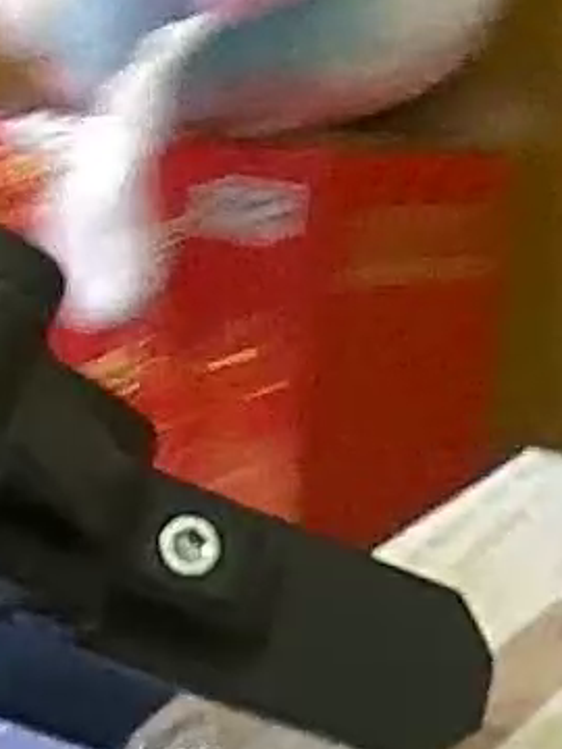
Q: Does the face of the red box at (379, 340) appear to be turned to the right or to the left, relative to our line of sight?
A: Right
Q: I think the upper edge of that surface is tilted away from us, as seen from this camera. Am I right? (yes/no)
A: No
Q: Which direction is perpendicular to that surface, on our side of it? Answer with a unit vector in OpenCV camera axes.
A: (0.73, 0.16, -0.66)
